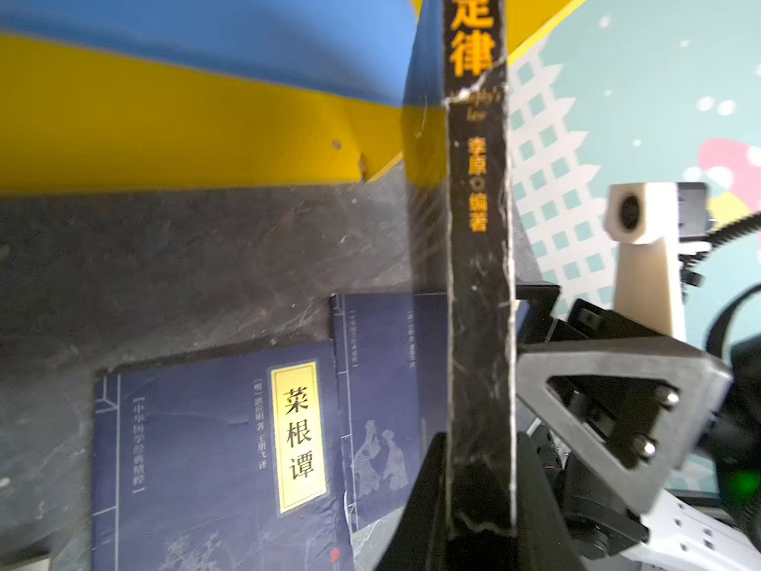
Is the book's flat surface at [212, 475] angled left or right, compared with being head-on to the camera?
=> Right
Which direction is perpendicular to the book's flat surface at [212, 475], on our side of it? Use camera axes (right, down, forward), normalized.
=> (0.49, -0.25, -0.84)
